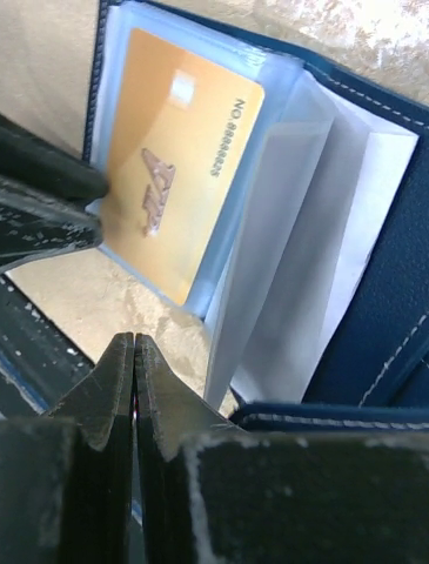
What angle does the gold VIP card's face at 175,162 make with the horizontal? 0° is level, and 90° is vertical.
6°
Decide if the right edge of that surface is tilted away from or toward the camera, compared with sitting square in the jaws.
toward
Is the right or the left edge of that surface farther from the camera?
left
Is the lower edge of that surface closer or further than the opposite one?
further
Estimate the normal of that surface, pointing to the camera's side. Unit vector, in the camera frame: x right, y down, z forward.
x=-0.60, y=0.33, z=-0.73
